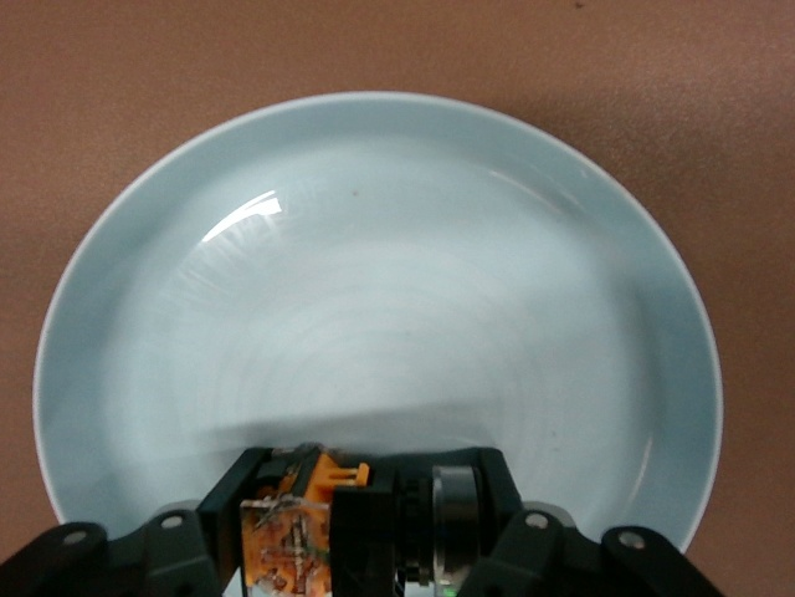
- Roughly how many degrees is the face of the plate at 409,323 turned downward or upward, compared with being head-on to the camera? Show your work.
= Normal (right, down, forward): [-0.04, 0.26, -0.96]
Result: Downward by 18 degrees.
